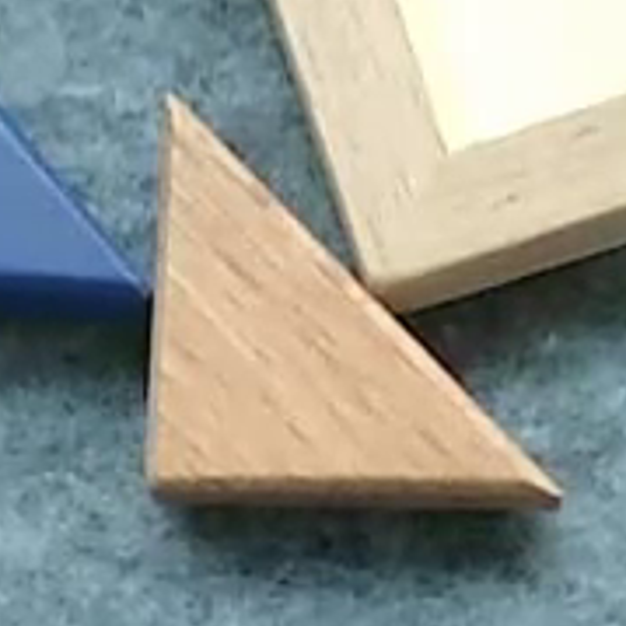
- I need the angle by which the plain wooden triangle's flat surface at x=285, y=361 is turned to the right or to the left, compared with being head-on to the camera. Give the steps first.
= Normal (right, down, forward): (-0.11, -0.31, -0.94)
Result: 7° to the left
